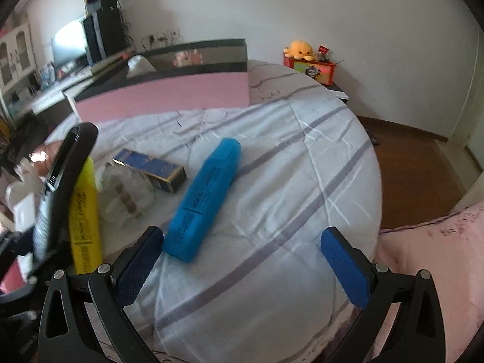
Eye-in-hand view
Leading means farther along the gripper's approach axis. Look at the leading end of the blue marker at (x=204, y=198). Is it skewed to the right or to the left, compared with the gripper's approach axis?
Right
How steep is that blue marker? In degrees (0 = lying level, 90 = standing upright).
3°
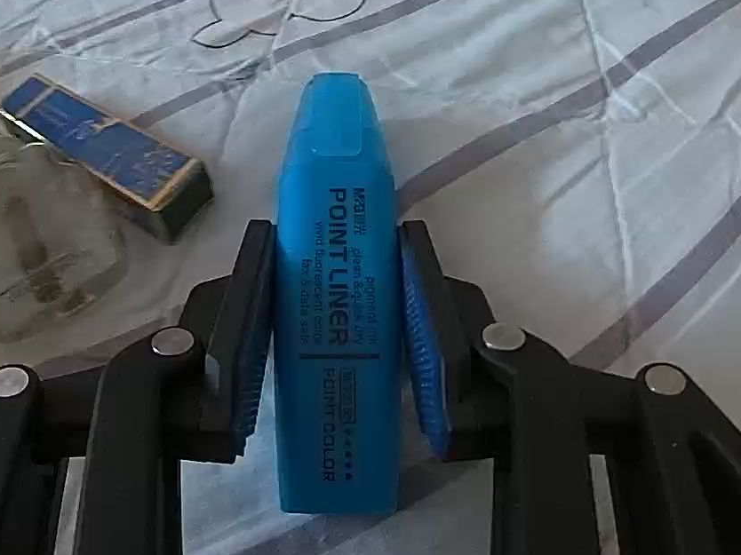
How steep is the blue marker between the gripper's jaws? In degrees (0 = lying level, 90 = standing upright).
12°
